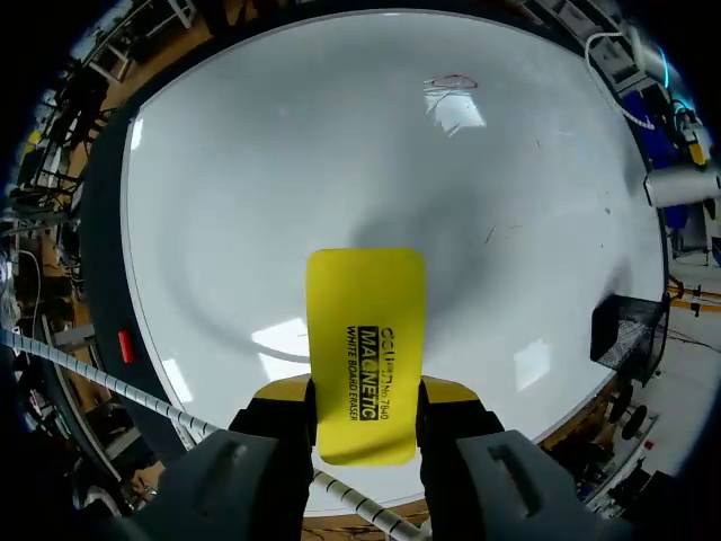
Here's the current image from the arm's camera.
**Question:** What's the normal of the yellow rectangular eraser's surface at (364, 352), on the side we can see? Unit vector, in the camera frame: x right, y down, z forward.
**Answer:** x=-0.02, y=-0.10, z=-0.99

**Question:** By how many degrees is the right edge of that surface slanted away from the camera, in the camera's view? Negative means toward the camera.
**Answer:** 0

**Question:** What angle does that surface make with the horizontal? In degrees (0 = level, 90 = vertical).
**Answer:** 7°

